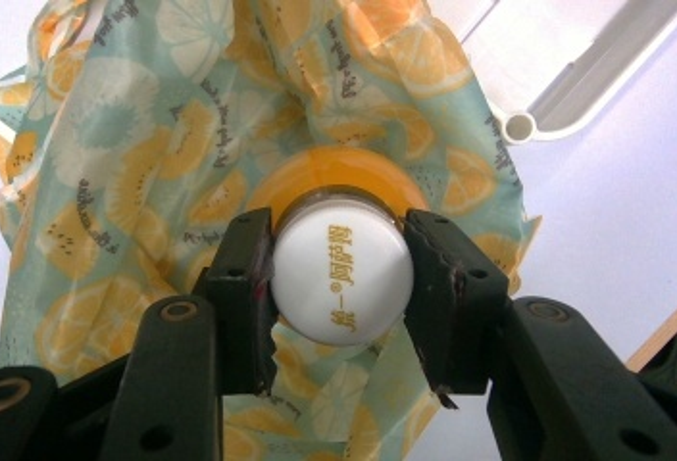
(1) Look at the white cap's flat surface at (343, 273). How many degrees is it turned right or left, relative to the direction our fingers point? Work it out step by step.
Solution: Normal (right, down, forward): (0.04, 0.19, -0.98)
Fingers: (-0.09, -0.30, 0.95)
Result: 3° left.
